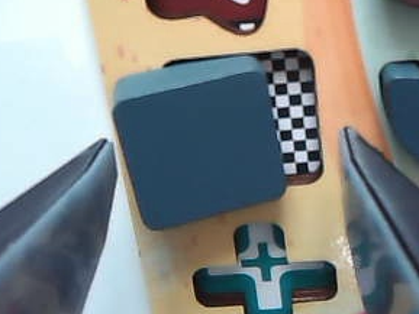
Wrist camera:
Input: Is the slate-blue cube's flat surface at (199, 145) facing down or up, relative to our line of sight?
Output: down
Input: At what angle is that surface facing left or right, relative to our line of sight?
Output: right by 2°
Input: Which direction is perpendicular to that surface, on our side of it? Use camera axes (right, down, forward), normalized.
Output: (0.04, 0.46, -0.89)
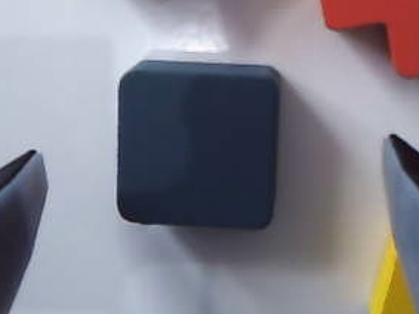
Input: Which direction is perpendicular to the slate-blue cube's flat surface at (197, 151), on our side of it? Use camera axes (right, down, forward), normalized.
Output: (-0.12, 0.30, -0.95)
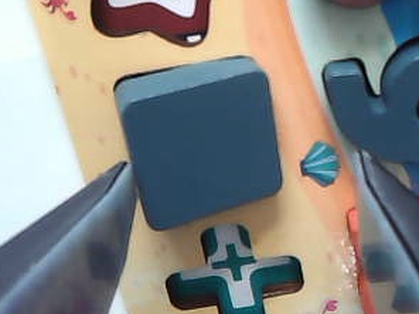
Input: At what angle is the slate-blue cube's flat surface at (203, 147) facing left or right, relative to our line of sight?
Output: right by 8°
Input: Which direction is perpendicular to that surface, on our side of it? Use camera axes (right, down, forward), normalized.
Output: (0.13, 0.45, -0.88)
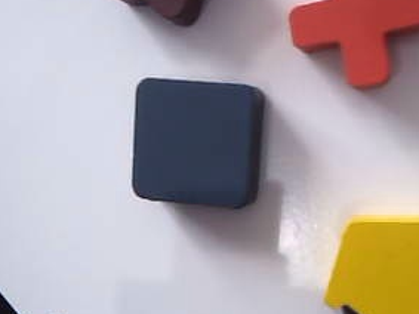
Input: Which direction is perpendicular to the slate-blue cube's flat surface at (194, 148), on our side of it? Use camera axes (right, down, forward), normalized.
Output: (-0.26, 0.03, -0.97)
